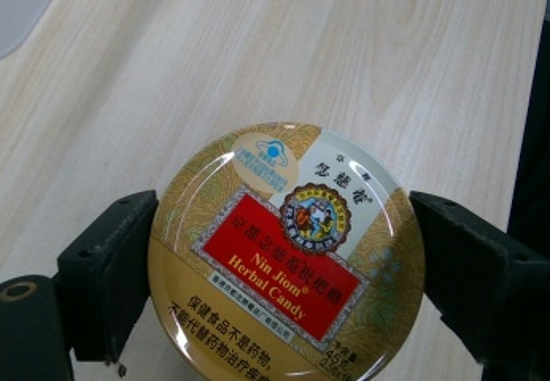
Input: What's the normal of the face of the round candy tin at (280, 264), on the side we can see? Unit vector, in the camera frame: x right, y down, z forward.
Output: [0.08, -0.12, -0.99]
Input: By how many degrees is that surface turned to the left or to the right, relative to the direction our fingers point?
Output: Right by 1 degree
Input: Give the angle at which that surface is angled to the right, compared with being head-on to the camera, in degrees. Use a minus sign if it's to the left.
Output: 5
